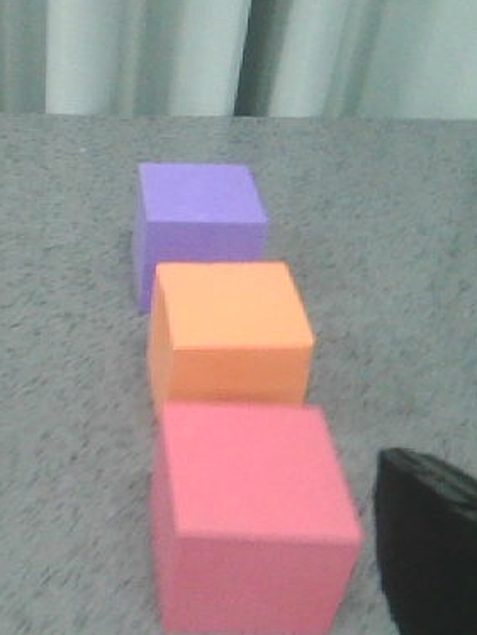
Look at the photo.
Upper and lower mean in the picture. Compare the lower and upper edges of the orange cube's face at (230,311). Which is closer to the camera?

lower

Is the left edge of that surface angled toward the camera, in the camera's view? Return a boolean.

true

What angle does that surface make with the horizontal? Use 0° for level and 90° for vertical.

1 degree

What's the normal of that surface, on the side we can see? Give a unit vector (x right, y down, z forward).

(0.13, -0.78, -0.61)

